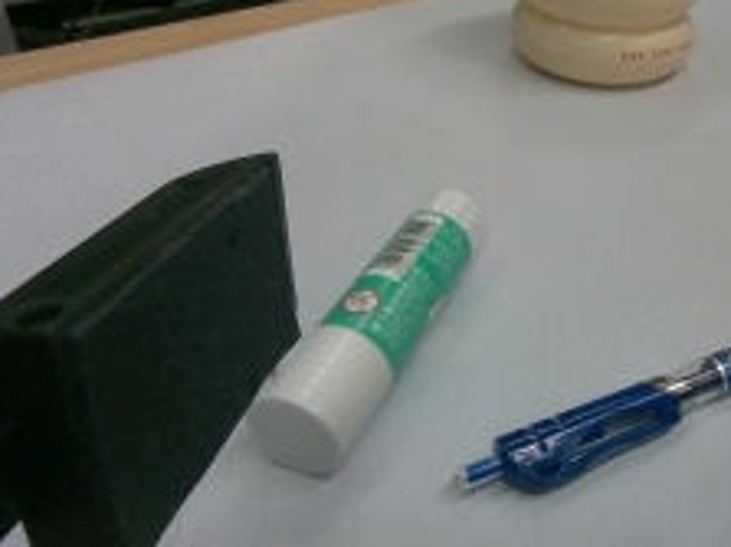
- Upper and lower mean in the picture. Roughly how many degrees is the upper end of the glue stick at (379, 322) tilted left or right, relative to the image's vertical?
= right by 36°
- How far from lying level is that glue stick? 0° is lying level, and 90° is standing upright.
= 2°
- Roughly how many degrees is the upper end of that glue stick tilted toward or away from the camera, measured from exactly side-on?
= away by 39°
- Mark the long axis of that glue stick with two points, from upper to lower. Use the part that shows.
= (468, 198) and (278, 463)
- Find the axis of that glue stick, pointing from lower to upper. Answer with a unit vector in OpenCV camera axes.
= x=0.47, y=-0.61, z=0.64
